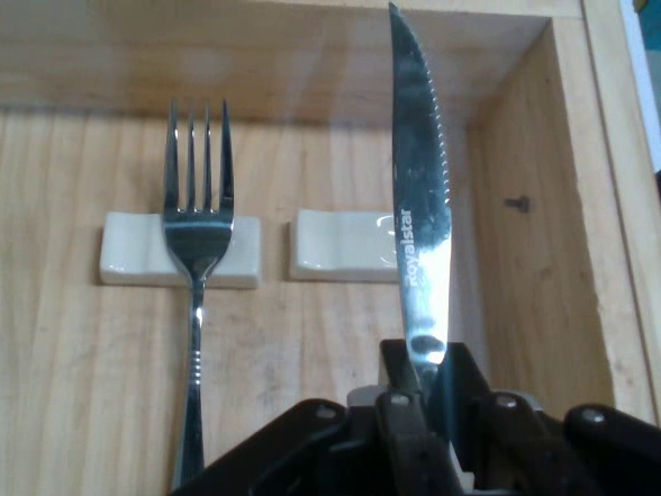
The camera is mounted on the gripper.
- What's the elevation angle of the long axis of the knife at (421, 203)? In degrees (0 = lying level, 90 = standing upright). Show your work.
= Ends: lower (434, 394); upper (408, 1)
Axis, upper to lower (right, down, forward): [0.04, 0.97, -0.26]
Up: [0.12, -0.38, -0.92]
Result: 7°
